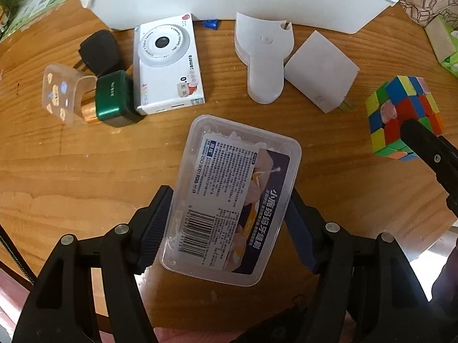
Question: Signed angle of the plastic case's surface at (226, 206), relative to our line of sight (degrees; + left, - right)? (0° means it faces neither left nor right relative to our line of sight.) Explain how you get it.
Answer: Normal (right, down, forward): [0.03, 0.07, -1.00]
Result: -1

